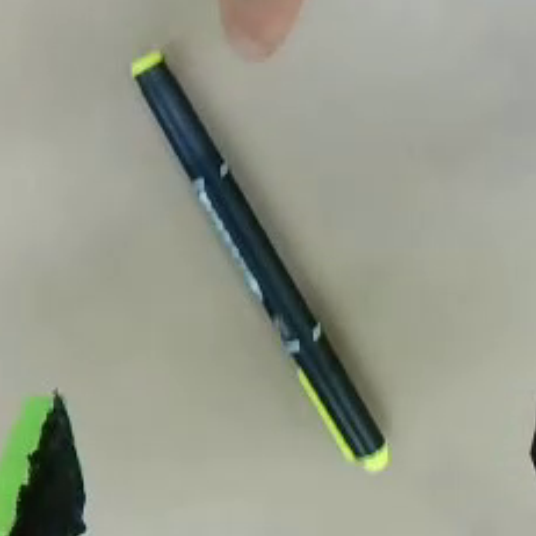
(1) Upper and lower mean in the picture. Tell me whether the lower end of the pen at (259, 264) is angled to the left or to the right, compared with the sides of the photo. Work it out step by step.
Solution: Ends: lower (378, 471); upper (144, 56)
Result: right
